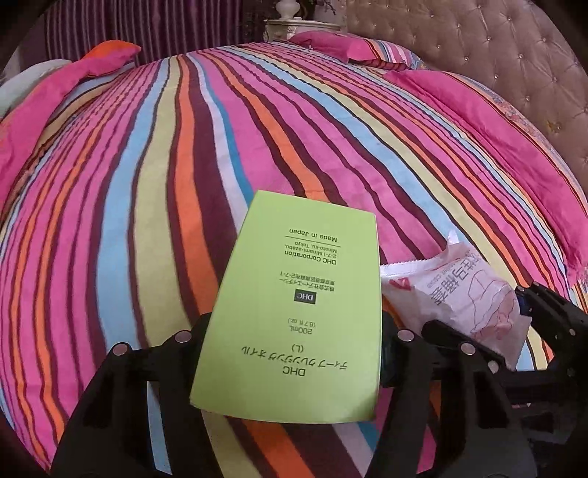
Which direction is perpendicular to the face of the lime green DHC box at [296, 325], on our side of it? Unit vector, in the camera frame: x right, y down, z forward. x=0.12, y=-0.56, z=-0.82
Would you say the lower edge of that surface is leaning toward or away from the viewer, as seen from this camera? Toward the viewer.
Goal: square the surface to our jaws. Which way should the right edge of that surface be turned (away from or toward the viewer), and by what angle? Turn it toward the viewer by 6°.
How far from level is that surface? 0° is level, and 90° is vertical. 2°.
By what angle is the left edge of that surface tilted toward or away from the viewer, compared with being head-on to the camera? Toward the viewer by 8°.
